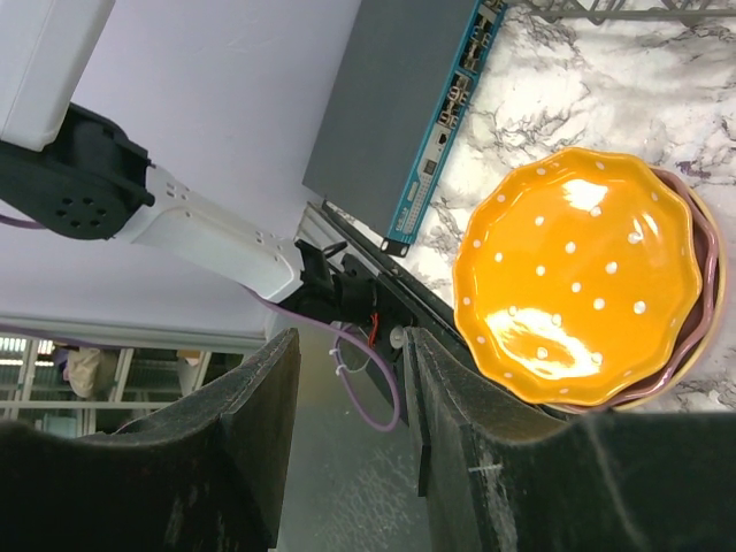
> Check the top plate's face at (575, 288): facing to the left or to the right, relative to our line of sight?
left
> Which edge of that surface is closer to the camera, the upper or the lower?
the lower edge
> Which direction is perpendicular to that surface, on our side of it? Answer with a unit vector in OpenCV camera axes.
(-0.79, -0.15, -0.60)
